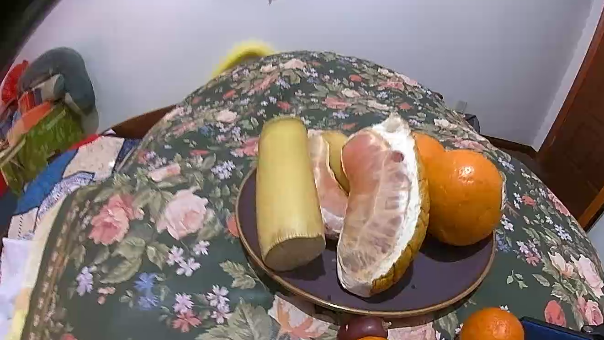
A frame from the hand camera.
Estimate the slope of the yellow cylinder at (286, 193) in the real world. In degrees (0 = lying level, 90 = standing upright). 15°
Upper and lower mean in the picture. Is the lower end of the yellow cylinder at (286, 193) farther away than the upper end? no
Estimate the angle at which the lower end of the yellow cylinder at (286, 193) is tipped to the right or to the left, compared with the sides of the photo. to the right by 4°
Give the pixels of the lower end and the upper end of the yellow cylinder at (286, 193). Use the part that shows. (293, 270) and (282, 115)
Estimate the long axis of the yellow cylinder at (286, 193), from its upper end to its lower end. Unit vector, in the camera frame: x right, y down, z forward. x=0.09, y=0.71, z=-0.70
